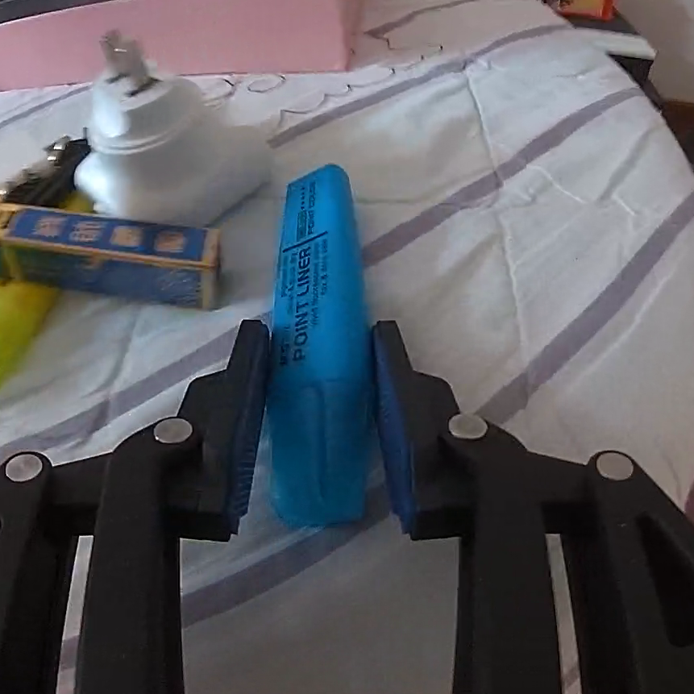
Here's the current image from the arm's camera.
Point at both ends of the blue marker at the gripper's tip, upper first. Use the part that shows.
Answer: column 320, row 164 and column 321, row 526
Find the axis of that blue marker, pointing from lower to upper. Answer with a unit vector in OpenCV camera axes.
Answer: (-0.03, -0.86, 0.50)
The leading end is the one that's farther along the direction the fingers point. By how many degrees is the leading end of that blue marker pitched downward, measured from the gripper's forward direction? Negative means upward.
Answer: -30
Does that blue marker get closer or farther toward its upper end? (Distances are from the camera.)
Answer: farther
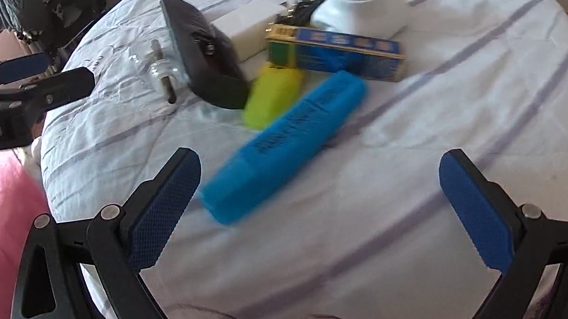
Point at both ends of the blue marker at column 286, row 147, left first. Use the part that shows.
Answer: column 211, row 214 and column 359, row 77
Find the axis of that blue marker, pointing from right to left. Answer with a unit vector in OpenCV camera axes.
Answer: (-0.70, 0.67, -0.27)
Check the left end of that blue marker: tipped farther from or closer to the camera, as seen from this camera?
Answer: closer
